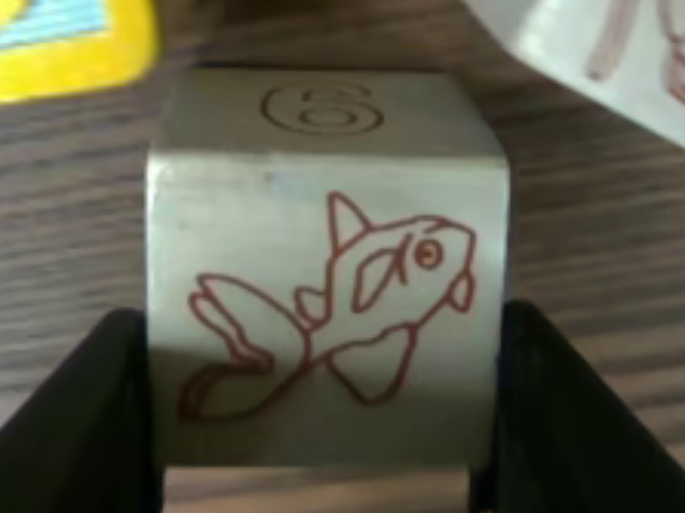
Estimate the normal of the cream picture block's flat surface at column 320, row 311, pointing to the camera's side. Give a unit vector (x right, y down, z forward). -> x=0.03, y=0.32, z=-0.95
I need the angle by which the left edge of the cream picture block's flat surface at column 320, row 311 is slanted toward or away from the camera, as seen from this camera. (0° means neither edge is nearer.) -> 1 deg toward the camera
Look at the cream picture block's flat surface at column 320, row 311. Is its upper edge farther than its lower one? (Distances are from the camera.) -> No
